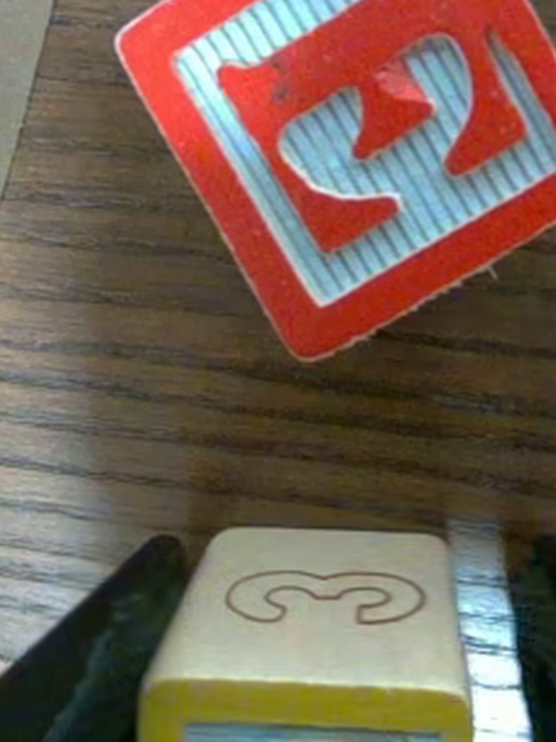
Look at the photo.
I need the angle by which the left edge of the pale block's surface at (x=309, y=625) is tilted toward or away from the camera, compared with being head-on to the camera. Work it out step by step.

Normal (right, down, forward): (-0.01, -0.96, -0.28)
Result: 1 deg away from the camera

